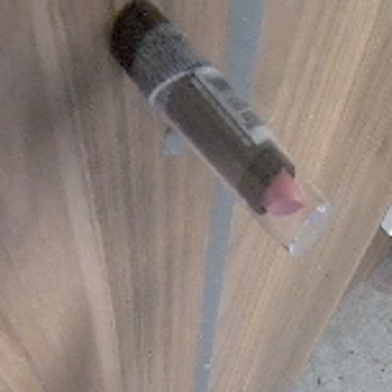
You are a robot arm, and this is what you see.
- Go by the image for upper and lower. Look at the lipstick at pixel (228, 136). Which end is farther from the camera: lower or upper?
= the upper end
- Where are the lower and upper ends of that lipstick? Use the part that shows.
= (318, 239) and (118, 11)
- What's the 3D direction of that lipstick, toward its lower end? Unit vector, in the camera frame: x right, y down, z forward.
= [0.66, 0.63, -0.41]
